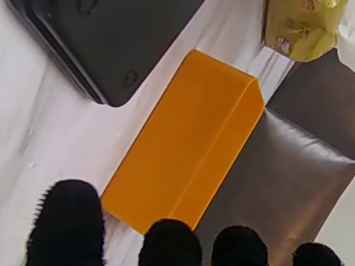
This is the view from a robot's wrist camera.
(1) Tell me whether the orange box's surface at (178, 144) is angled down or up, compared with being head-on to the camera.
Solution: Up.
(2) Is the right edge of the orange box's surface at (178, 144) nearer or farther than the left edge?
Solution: Nearer.
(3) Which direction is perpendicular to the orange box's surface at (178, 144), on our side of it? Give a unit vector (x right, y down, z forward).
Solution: (-0.28, -0.22, -0.93)
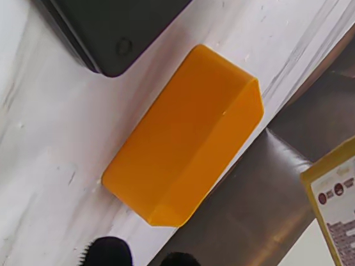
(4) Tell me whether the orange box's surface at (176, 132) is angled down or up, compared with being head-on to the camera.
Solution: Up.
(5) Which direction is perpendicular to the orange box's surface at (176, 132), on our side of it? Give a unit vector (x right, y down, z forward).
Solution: (-0.31, -0.29, -0.90)
